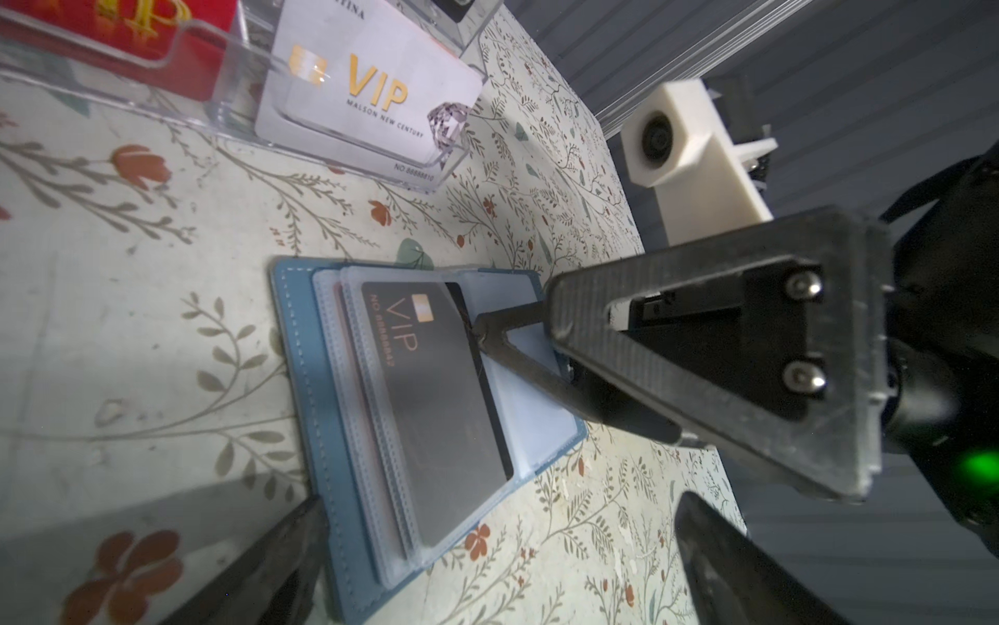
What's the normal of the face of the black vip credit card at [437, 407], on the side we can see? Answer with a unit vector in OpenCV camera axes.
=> (0.76, -0.32, -0.57)
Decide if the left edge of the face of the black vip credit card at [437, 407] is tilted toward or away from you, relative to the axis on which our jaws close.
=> toward me
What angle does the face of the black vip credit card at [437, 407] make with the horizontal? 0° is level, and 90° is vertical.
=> 1 degree
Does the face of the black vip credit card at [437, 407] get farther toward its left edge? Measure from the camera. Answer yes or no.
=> no
